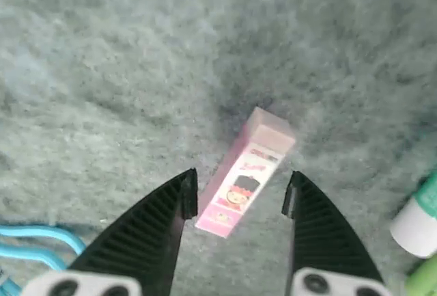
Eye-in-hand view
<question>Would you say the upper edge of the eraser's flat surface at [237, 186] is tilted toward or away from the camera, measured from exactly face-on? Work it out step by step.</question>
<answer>Normal (right, down, forward): x=-0.05, y=0.56, z=-0.83
Result: Toward</answer>
